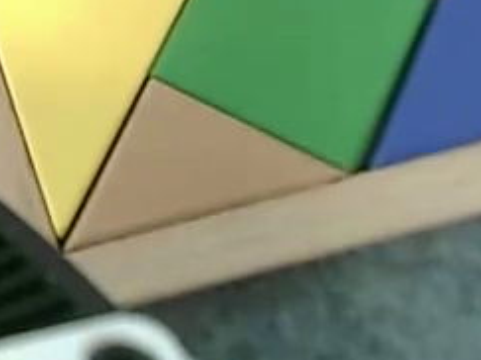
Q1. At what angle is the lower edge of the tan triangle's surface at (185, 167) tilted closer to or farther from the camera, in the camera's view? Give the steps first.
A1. Normal (right, down, forward): [0.15, -0.18, -0.97]
Result: 11 deg closer.

